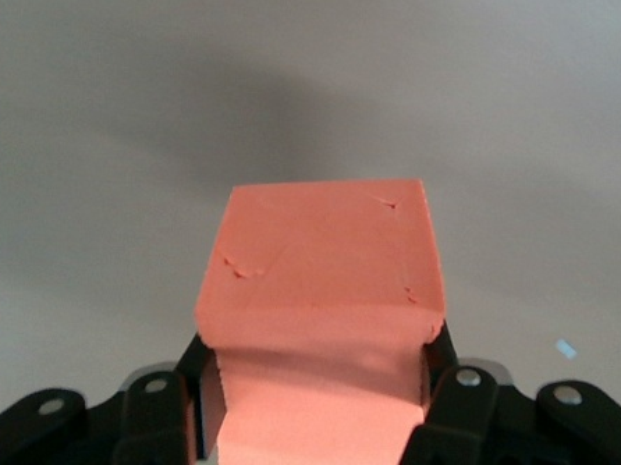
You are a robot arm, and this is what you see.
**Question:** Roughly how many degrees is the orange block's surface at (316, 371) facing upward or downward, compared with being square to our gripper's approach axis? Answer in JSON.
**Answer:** {"direction": "down", "degrees": 15}

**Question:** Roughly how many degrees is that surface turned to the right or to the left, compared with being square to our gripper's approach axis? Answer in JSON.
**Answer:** {"direction": "right", "degrees": 1}

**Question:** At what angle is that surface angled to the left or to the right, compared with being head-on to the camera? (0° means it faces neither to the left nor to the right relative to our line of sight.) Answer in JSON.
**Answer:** {"direction": "left", "degrees": 3}

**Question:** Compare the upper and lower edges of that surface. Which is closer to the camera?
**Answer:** upper

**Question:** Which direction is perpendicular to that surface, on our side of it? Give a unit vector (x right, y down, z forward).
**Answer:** x=-0.05, y=0.53, z=-0.85

